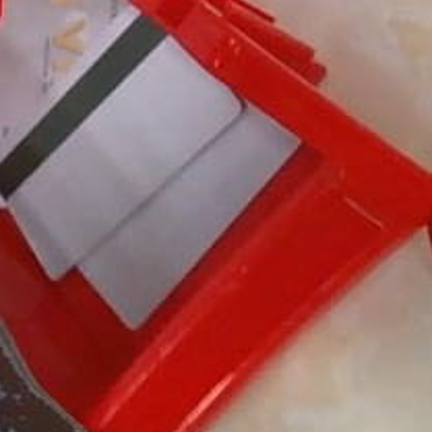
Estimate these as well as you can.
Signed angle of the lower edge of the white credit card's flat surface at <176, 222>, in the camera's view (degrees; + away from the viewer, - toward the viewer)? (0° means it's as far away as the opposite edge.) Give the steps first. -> Normal (right, down, forward): x=-0.42, y=-0.03, z=-0.90
Result: -2
